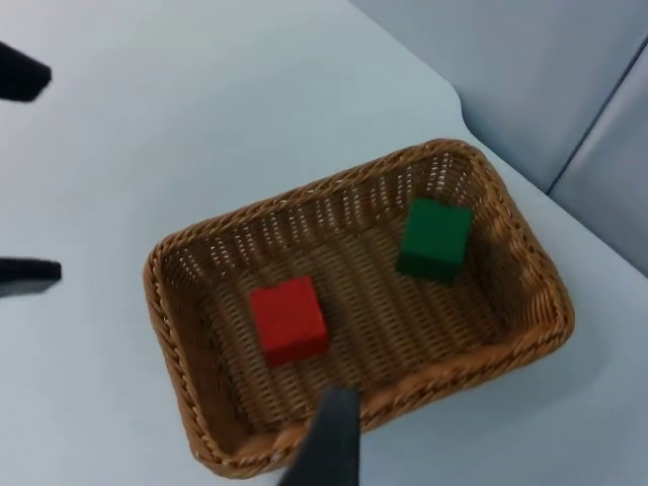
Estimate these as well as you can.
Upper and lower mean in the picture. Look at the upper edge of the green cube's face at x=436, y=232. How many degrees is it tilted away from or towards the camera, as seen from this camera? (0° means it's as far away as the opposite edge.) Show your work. Normal (right, down, forward): [-0.03, -0.41, -0.91]
Result: away from the camera by 25°
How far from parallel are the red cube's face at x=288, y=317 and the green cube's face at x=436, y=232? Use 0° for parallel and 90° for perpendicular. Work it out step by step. Normal (right, down, forward): [-0.01, -0.44, -0.90]
Other normal: [-0.03, -0.41, -0.91]
Result: 2°
